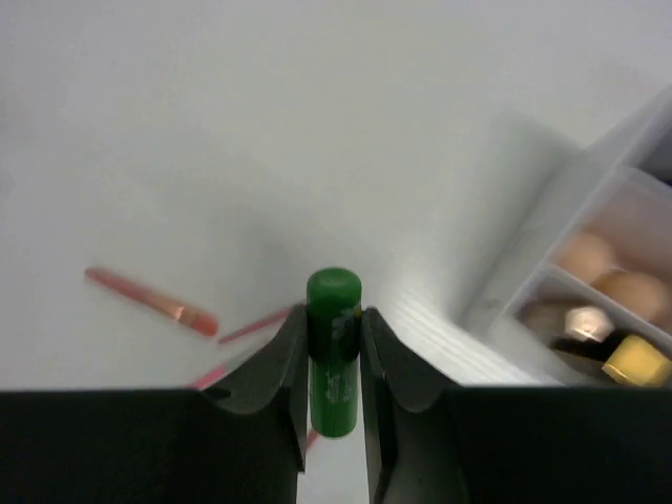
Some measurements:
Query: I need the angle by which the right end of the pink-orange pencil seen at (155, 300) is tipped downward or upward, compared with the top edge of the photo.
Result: 25 degrees downward
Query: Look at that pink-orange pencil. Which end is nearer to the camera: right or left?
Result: The right end
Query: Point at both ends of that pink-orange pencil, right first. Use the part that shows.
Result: (218, 329) and (86, 268)
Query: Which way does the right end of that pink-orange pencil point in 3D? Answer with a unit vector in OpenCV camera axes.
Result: x=0.92, y=0.38, z=-0.12
